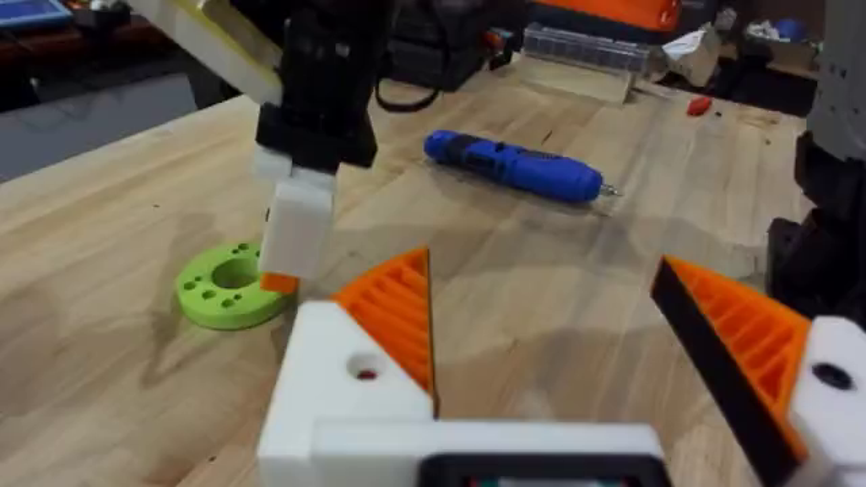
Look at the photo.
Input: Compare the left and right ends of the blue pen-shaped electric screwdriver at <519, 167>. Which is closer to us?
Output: the right end
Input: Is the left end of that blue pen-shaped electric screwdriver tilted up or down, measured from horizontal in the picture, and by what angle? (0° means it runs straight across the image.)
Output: 16 deg up
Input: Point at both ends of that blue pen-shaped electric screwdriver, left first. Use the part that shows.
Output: <425, 141> and <618, 195>
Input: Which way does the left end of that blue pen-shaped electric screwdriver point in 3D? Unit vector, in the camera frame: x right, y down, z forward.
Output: (-0.88, -0.32, 0.35)
